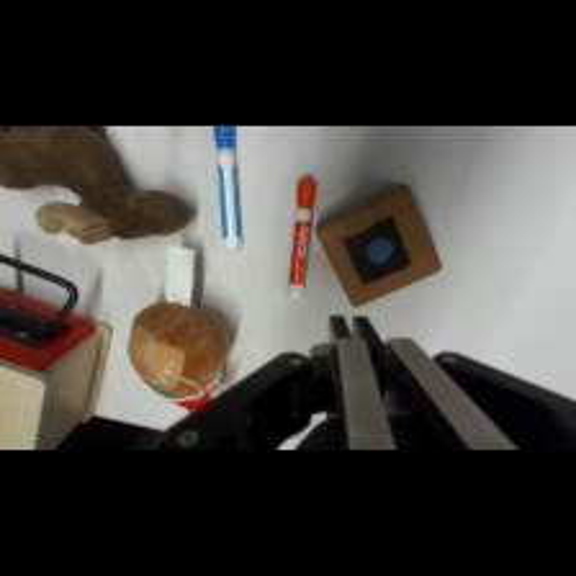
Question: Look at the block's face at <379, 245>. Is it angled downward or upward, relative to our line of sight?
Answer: Down

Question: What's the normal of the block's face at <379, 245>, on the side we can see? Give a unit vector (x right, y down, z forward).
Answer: [-0.09, 0.33, -0.94]

